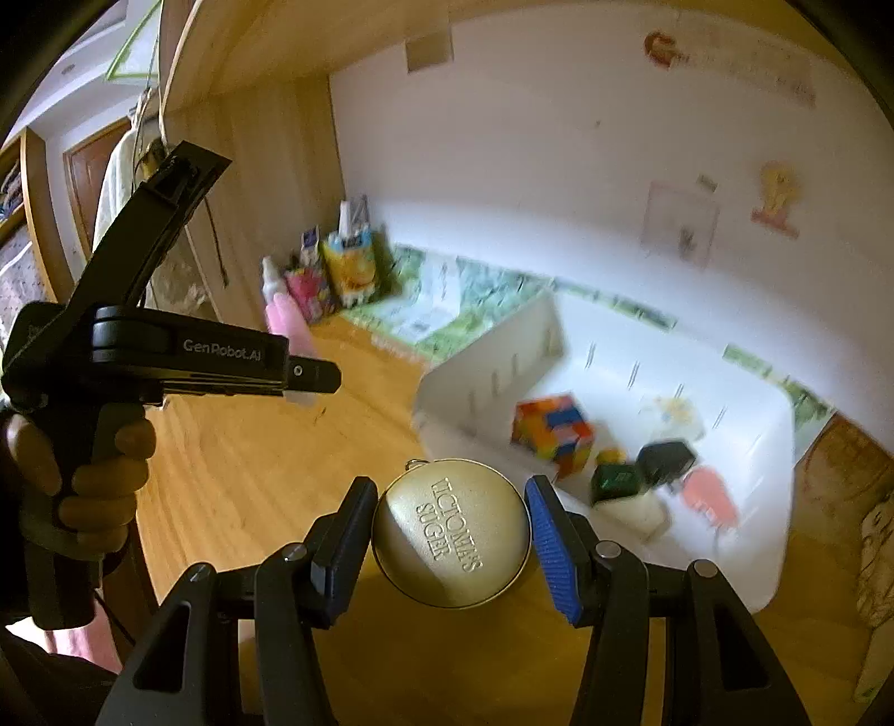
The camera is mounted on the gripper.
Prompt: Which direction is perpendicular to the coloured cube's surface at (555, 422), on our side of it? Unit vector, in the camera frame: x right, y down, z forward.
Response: [-0.09, -0.80, -0.60]

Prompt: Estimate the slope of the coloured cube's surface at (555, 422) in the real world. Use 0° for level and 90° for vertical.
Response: 0 deg

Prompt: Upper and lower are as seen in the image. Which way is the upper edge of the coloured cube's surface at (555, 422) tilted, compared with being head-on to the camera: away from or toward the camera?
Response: Away

